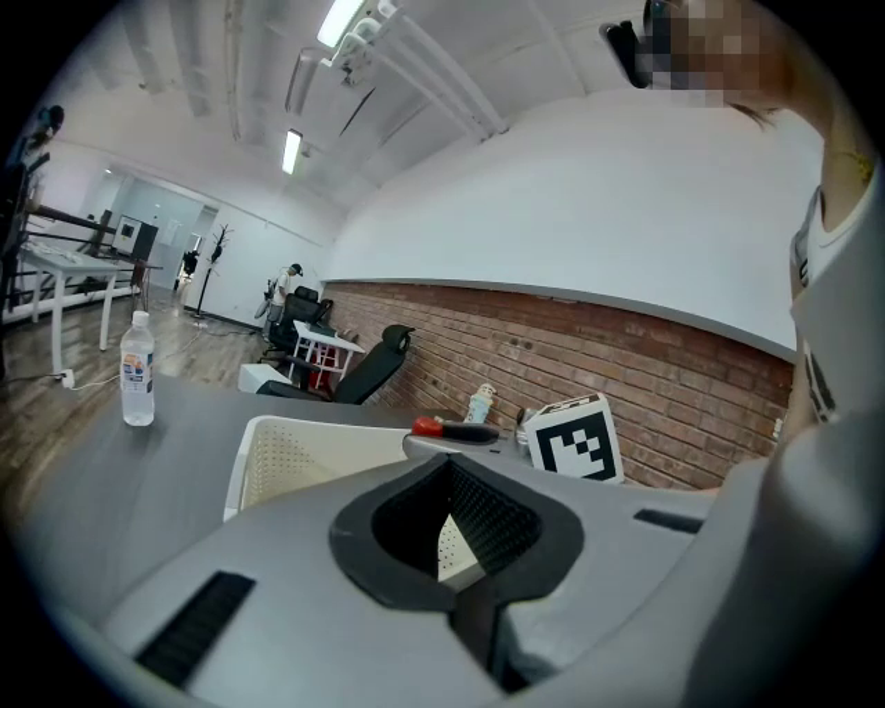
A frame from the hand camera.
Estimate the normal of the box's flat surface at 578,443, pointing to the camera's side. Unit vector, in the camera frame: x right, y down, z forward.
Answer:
x=-0.36, y=-0.16, z=-0.92
